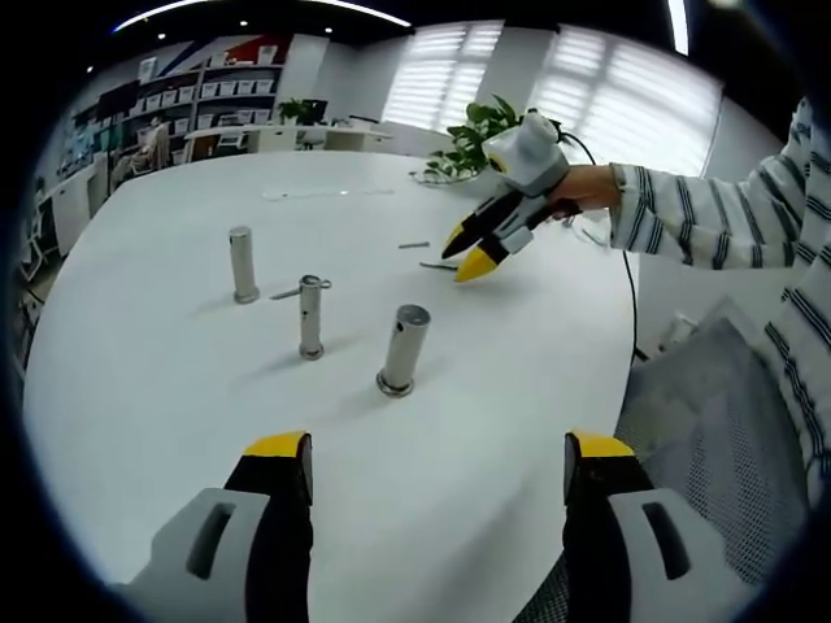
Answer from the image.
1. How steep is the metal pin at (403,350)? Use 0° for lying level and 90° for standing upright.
90°
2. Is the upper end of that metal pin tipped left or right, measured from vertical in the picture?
right
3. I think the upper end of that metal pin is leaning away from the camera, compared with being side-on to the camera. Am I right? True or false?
false
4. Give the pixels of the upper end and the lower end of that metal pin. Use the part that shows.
(417,305) and (390,396)
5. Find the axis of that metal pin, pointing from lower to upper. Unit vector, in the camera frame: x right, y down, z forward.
[0.24, -0.76, -0.60]
